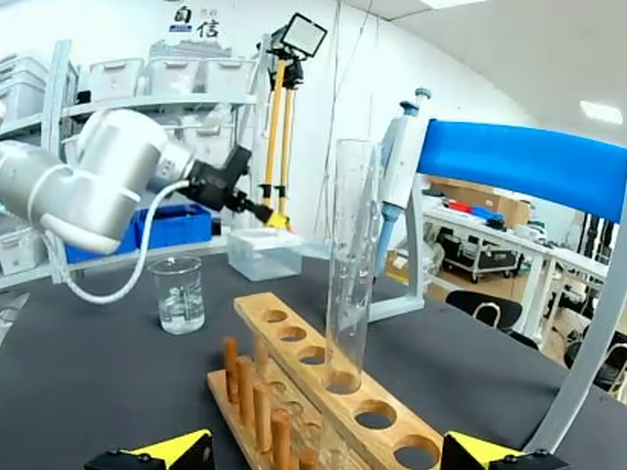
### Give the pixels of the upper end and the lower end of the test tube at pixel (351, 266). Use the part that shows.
(359, 140) and (341, 393)

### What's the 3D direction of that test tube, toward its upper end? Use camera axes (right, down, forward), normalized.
(0.03, -0.98, -0.18)

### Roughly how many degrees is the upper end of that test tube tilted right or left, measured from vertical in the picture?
4° right

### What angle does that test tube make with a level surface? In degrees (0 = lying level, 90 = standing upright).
87°

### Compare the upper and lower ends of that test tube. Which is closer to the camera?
the upper end

